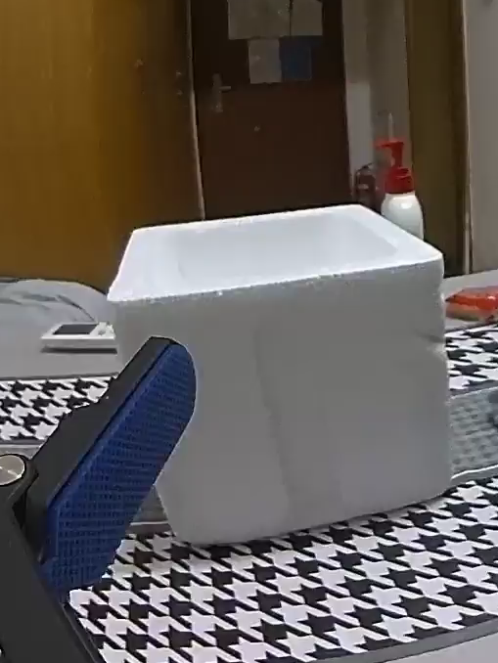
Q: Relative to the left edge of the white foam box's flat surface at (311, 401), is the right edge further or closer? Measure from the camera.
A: Further.
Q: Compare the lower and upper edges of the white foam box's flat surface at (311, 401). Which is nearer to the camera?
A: The upper edge.
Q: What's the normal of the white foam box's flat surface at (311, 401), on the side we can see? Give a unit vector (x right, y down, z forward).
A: [0.14, 0.36, -0.92]
